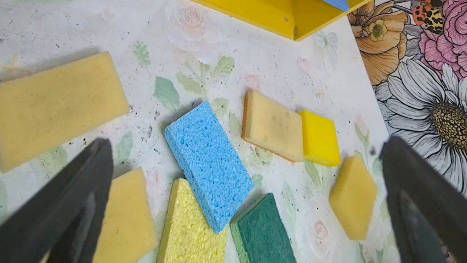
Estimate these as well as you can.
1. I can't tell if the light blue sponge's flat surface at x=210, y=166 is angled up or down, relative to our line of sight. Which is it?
up
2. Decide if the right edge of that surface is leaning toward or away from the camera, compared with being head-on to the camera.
away
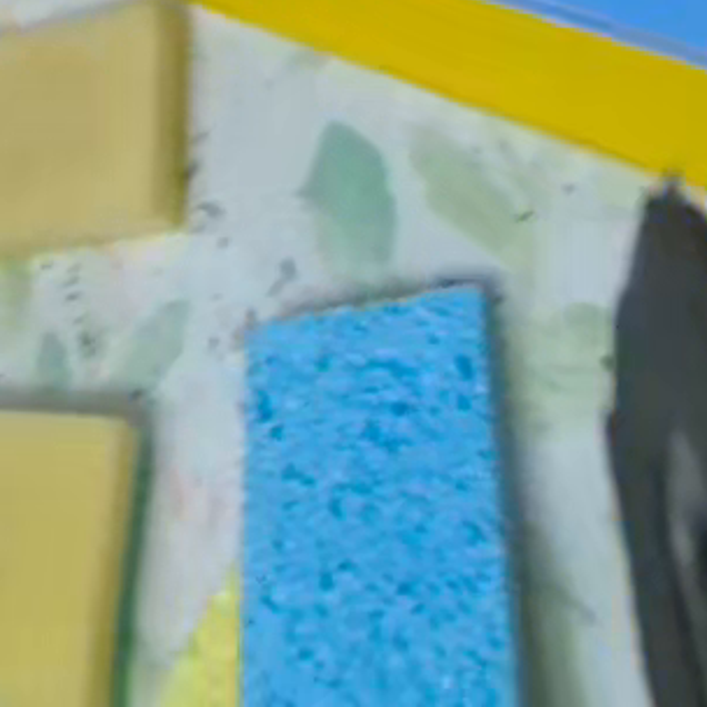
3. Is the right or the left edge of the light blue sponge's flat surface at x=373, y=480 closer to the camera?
right
